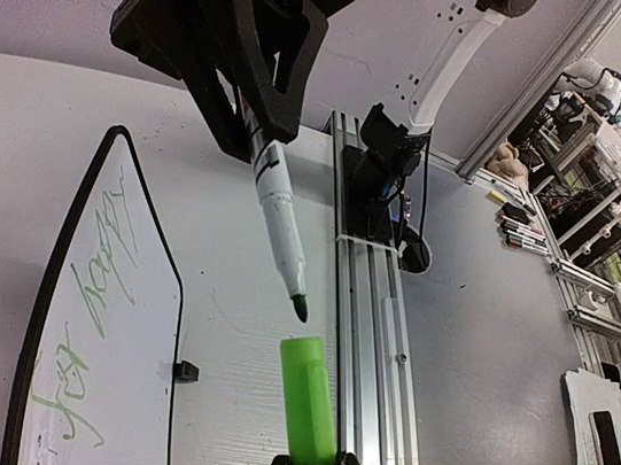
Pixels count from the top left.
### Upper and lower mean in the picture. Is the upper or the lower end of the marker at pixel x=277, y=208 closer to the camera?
Lower

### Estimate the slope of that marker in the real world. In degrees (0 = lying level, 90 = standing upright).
13 degrees

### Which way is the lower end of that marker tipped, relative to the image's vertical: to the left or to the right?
Right

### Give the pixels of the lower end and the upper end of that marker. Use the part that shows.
x=305, y=321 and x=250, y=95

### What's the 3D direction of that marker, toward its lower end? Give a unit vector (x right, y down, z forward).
x=0.24, y=0.90, z=-0.36

